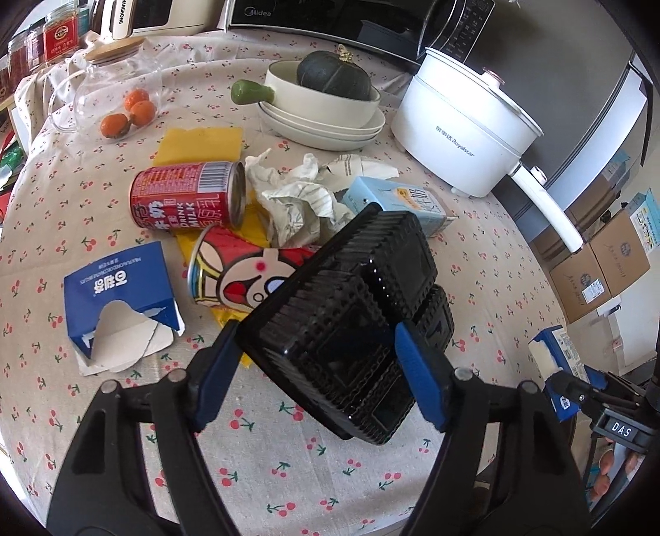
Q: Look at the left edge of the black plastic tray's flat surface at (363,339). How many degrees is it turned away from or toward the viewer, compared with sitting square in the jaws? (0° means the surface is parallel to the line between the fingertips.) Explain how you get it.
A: Normal (right, down, forward): [0.63, 0.03, -0.78]
Line between the fingertips: [1.00, 0.01, 0.06]
Result: toward by 36 degrees
